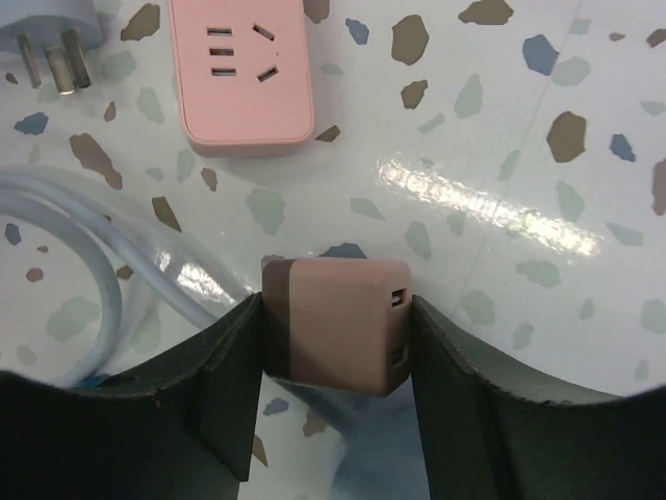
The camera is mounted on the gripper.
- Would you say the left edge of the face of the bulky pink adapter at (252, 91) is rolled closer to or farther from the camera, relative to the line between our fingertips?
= Closer.
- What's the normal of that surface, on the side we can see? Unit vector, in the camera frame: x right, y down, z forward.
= x=0.23, y=0.02, z=-0.97
